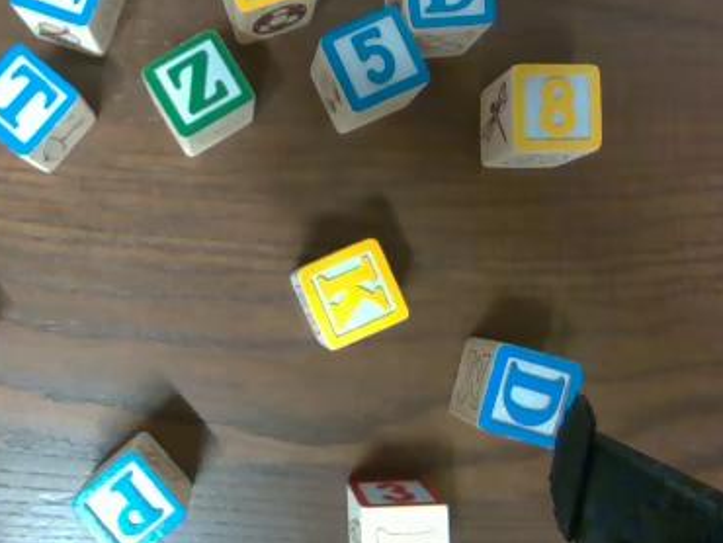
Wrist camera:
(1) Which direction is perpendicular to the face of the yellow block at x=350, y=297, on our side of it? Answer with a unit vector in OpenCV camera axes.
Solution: (0.19, -0.03, -0.98)
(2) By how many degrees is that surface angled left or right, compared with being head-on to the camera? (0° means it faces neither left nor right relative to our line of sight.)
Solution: right by 10 degrees
